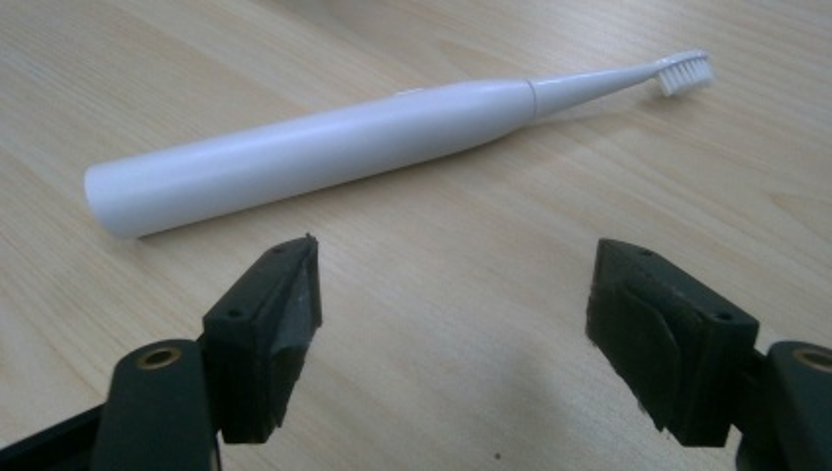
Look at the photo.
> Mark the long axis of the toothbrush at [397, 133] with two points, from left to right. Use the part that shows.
[91, 209] and [710, 56]
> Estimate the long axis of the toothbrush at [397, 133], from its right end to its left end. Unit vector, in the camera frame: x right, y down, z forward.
(-0.93, 0.28, -0.21)
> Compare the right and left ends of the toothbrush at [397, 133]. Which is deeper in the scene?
right
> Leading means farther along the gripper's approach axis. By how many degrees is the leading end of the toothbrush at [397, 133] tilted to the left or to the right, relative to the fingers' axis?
right by 73 degrees
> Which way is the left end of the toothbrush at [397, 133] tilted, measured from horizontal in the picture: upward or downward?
down
